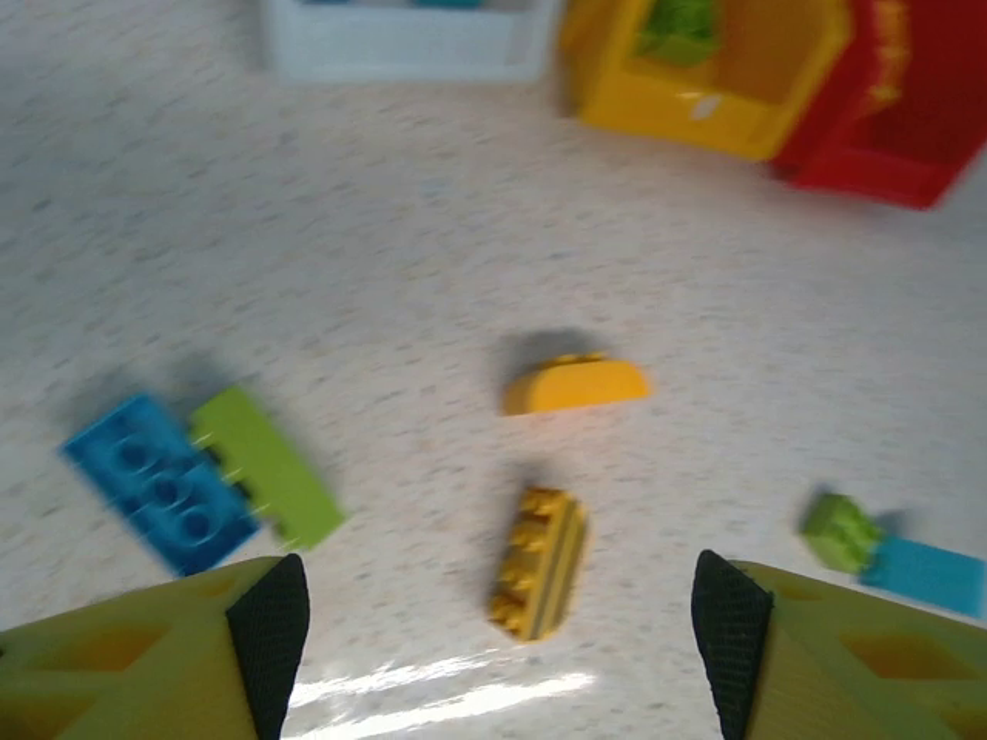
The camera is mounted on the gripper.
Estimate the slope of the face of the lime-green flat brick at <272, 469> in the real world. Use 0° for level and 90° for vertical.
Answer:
0 deg
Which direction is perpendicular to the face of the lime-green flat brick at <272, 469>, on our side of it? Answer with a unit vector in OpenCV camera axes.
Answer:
x=0.38, y=-0.11, z=-0.92
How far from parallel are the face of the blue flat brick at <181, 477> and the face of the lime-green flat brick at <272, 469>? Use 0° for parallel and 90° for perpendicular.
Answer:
2 deg
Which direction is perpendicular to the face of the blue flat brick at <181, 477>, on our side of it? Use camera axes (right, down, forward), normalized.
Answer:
x=0.34, y=-0.11, z=-0.93
